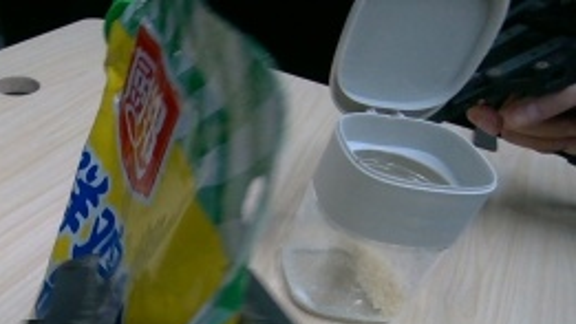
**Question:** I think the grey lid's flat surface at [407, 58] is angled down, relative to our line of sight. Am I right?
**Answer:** Yes.

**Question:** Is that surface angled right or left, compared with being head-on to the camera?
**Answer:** Right.

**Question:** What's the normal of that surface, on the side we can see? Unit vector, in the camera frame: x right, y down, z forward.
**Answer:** (0.12, 0.49, -0.86)

